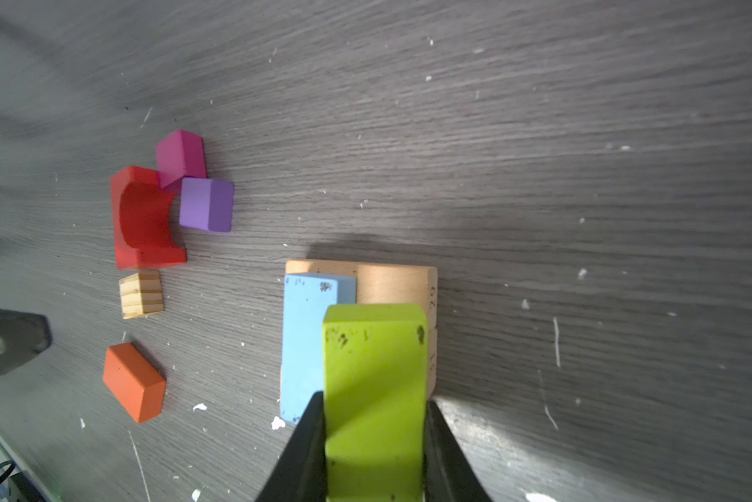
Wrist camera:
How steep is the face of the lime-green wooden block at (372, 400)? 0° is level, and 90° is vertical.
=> 28°.
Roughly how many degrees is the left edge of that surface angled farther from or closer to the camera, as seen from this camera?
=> 0°.
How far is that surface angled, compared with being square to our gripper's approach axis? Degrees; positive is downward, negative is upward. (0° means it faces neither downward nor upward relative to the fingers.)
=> -20
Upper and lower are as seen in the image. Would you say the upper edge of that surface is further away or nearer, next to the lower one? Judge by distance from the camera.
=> Nearer.
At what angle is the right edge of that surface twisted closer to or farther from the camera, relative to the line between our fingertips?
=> 1° farther.
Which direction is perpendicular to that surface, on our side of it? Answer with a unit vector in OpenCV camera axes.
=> x=0.00, y=0.11, z=-0.99
